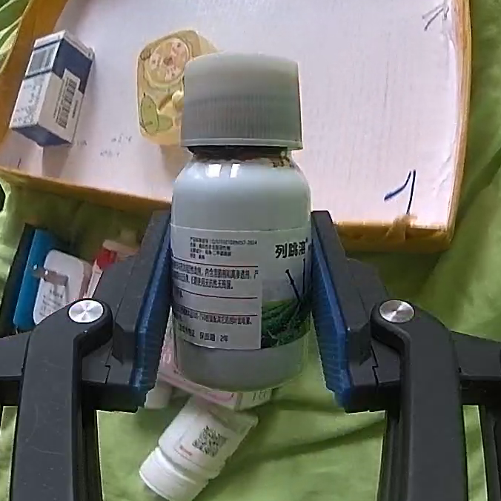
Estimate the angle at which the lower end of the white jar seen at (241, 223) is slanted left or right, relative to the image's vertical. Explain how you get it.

Ends: lower (243, 390); upper (238, 53)
Result: Right by 1°.

